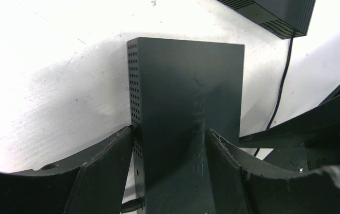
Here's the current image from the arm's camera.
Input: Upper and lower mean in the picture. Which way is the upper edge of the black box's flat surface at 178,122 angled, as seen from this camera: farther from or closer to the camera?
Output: Closer.
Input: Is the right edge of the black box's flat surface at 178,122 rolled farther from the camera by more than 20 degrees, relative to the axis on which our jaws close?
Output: Yes.
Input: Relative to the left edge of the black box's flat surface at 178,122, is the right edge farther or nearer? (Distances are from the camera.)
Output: Farther.
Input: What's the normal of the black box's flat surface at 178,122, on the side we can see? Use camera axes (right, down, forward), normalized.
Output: [0.46, 0.16, -0.87]
